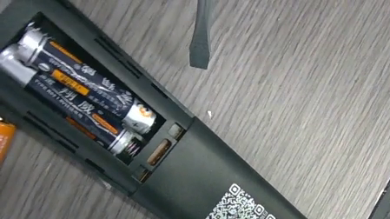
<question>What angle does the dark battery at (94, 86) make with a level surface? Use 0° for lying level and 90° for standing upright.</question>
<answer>5°</answer>
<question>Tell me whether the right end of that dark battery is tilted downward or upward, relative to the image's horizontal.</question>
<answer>down</answer>
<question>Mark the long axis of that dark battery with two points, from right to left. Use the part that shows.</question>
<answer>(153, 125) and (21, 38)</answer>
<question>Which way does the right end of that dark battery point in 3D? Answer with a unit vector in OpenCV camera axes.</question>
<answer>[0.82, 0.57, 0.08]</answer>
